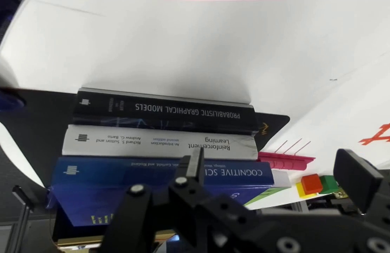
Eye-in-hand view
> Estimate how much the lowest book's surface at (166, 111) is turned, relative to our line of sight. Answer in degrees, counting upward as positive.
32
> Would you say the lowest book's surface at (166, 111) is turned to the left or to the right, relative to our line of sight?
To the right
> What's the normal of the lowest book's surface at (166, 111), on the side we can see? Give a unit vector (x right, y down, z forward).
[0.26, -0.47, -0.85]
